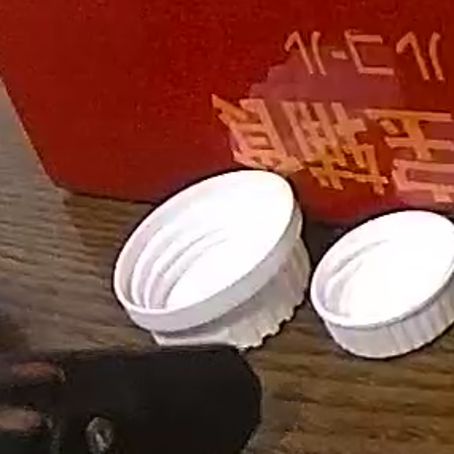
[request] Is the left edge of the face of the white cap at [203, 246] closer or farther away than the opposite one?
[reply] Farther away.
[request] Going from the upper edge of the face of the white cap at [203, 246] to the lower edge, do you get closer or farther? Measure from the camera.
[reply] Closer.
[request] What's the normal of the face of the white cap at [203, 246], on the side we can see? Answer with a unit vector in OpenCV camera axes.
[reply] x=-0.45, y=-0.70, z=-0.56
